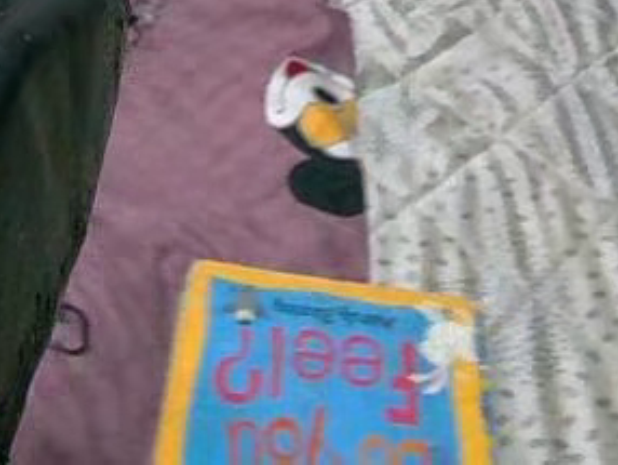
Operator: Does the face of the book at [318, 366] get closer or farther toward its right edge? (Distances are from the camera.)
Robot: farther
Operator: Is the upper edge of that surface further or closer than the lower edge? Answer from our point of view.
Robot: further
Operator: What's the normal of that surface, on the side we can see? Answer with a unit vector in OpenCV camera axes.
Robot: (0.17, -0.57, -0.80)
